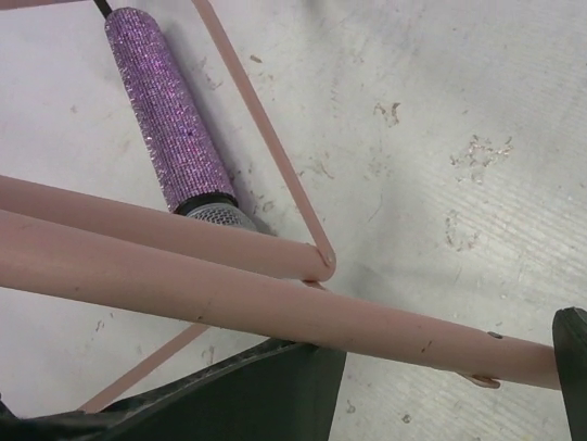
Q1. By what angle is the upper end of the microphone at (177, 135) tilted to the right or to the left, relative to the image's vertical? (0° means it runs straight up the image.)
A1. 24 deg left.

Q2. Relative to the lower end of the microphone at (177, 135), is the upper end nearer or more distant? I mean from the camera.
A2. More distant.

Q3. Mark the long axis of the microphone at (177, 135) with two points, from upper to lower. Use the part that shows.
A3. (121, 8) and (224, 242)

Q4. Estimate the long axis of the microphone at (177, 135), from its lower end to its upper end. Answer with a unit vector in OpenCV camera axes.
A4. [-0.37, -0.77, 0.52]

